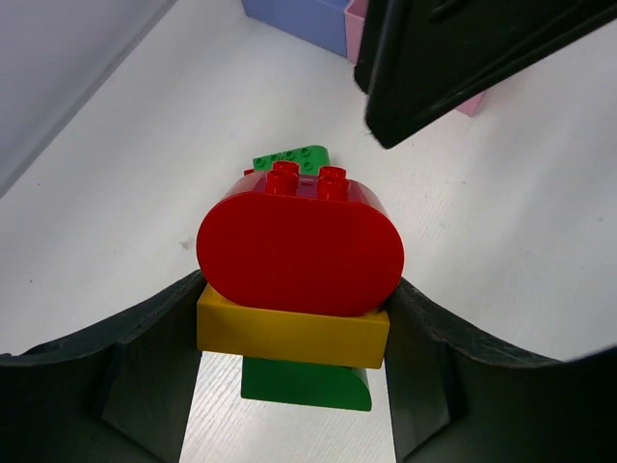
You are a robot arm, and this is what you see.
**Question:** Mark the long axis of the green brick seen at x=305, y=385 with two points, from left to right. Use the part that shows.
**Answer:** x=240, y=378 and x=372, y=391

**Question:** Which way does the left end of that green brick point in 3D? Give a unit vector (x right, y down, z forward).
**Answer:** [-1.00, -0.08, 0.05]

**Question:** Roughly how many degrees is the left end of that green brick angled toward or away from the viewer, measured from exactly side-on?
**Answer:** 1 degree away.

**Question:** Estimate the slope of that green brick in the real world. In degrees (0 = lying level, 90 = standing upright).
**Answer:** 7 degrees.

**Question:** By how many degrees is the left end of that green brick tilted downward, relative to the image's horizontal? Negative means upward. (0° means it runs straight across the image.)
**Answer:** -6

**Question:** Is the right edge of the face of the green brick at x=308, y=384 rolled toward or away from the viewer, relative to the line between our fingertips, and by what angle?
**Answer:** 4 degrees toward.

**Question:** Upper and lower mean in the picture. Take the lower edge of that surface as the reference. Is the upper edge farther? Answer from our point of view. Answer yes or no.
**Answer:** No.

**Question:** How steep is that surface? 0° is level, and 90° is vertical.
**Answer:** 33 degrees.

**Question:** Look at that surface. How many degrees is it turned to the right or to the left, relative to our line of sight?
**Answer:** 5 degrees left.

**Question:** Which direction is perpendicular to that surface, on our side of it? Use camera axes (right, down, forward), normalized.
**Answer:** [-0.07, 0.24, -0.97]

